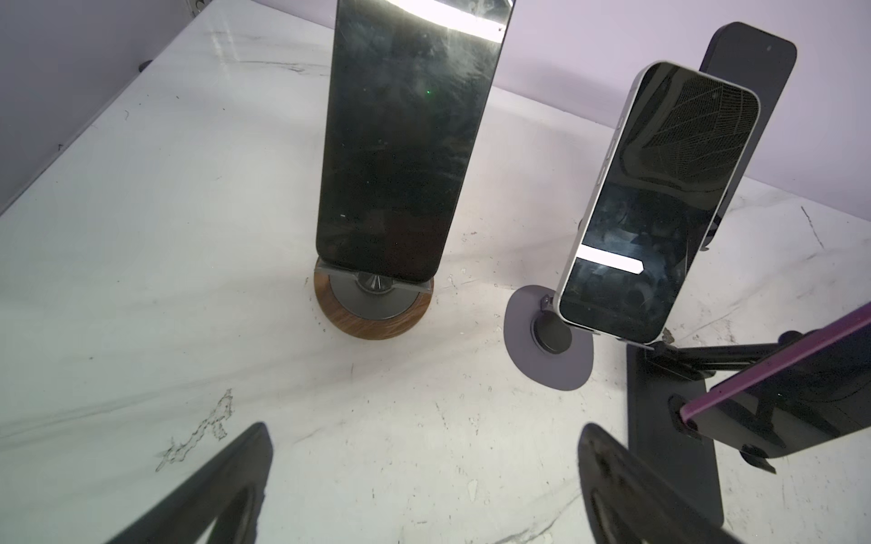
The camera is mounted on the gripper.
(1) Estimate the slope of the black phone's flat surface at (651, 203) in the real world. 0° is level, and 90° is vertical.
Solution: 41°.
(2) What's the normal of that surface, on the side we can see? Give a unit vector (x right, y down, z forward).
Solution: [0.01, 0.22, -0.98]
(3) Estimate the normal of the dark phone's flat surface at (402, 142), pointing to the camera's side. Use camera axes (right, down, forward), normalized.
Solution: [0.07, 0.49, -0.87]
